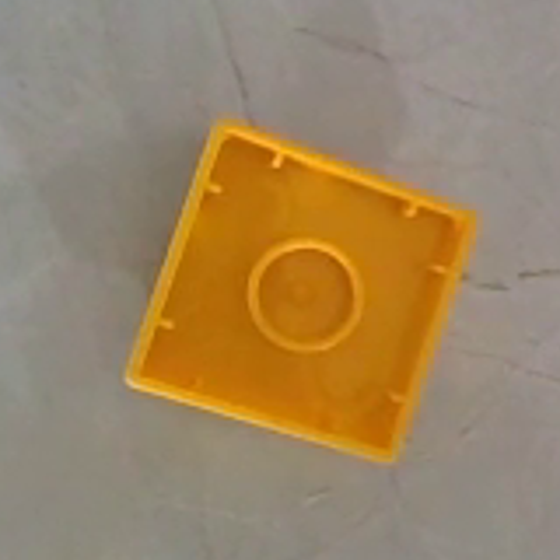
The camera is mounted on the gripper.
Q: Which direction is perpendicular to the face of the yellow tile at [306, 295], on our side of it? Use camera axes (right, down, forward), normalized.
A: (0.07, 0.01, -1.00)
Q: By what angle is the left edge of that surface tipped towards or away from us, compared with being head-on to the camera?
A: towards by 5 degrees
